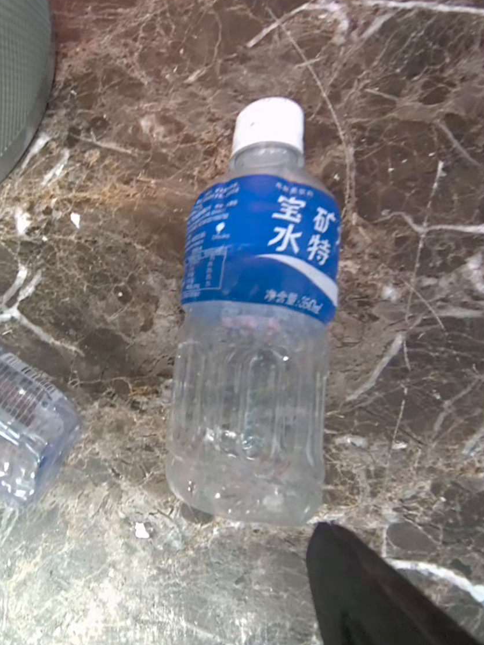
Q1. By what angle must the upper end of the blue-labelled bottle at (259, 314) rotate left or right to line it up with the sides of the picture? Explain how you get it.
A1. Ends: upper (277, 96); lower (242, 523)
Result: Turn it 5° left

